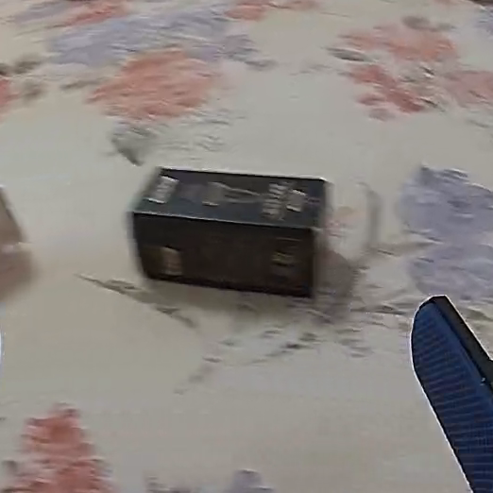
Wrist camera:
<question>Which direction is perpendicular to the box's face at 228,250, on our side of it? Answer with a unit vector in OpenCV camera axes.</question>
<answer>[-0.23, 0.56, -0.79]</answer>
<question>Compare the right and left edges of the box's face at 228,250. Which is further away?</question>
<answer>left</answer>
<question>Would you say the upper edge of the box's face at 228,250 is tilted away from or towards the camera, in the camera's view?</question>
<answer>towards</answer>
